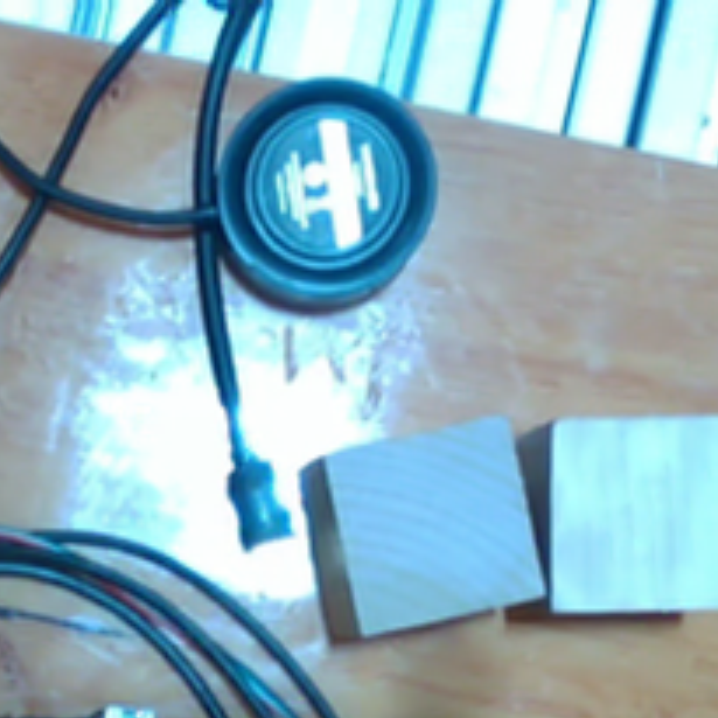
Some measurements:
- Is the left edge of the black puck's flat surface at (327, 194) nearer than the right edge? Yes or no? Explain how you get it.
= Normal (right, down, forward): [0.17, -0.17, -0.97]
Result: yes
